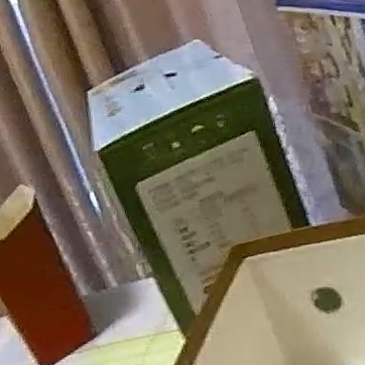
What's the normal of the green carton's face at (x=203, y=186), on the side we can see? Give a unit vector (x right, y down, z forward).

[0.13, 0.28, -0.95]

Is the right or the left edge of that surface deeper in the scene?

The right edge.

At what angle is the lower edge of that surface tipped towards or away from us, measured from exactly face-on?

17 degrees away from us.

